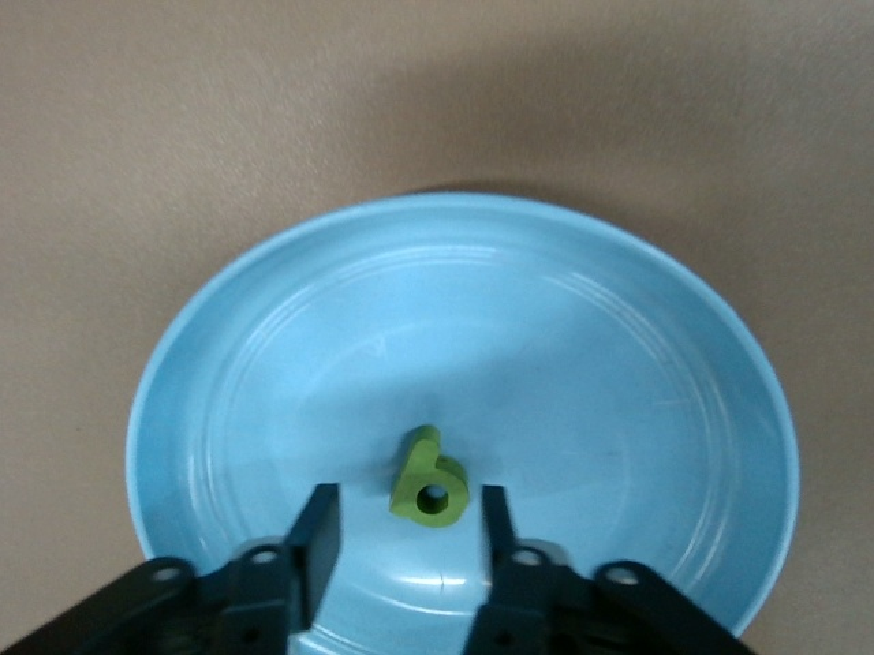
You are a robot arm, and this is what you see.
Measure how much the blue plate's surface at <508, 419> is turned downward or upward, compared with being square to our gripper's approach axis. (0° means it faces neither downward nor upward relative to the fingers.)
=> 16° down
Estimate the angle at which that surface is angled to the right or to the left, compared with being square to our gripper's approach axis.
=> 4° left
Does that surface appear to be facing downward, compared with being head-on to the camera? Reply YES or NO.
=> YES
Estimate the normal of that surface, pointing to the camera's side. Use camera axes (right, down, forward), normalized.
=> x=-0.07, y=0.35, z=-0.93
